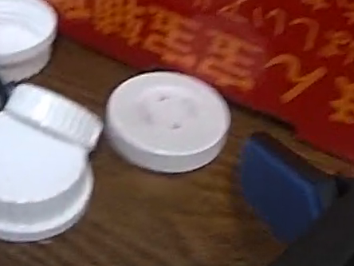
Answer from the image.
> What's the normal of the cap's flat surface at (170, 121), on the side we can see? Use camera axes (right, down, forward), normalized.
[0.12, -0.66, -0.74]
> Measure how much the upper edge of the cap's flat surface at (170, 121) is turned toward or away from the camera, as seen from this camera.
away by 43°
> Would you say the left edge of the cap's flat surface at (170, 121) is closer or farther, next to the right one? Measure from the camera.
closer
